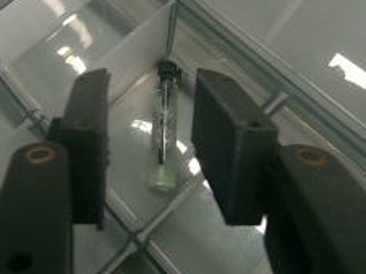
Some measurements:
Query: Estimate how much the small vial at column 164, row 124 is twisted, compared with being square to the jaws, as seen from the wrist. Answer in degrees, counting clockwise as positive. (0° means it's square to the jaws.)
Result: 7
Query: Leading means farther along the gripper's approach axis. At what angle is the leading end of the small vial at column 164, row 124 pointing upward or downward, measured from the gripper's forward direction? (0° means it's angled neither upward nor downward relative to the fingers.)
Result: up by 52°
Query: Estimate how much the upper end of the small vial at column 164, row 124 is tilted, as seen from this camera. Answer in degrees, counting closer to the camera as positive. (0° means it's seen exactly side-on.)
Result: -15
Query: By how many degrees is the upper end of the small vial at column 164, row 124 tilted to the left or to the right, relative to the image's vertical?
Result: right by 3°
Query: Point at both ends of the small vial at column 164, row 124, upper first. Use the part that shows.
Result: column 168, row 62 and column 161, row 189
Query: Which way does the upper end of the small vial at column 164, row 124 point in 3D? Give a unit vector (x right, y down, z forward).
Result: (0.05, -0.98, 0.22)
